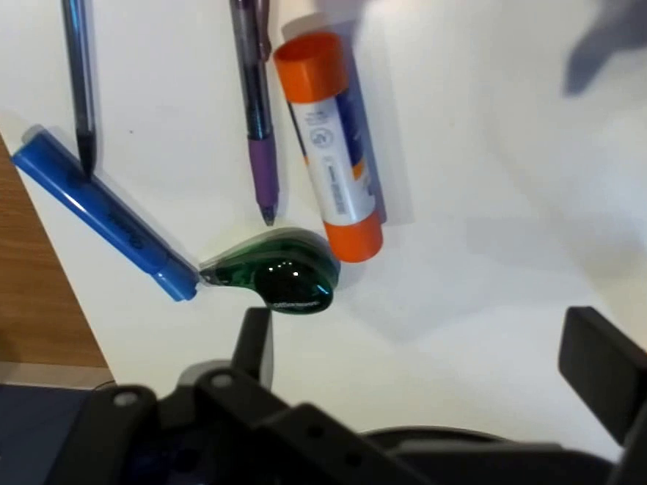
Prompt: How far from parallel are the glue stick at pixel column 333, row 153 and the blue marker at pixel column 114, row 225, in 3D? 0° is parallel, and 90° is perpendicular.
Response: 22°.

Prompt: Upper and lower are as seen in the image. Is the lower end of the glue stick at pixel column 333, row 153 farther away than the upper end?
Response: Yep.

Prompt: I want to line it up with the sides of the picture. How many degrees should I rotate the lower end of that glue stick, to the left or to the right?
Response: Turn it left by 15°.

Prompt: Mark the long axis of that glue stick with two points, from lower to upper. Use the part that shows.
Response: column 361, row 261 and column 302, row 35

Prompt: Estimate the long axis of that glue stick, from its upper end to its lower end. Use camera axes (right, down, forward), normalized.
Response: x=0.23, y=0.74, z=0.63

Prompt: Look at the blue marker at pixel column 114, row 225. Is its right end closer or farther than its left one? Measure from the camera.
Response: Farther.

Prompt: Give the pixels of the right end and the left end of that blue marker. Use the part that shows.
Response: column 195, row 294 and column 23, row 145

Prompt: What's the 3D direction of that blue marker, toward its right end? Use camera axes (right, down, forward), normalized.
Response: x=0.57, y=0.66, z=0.49

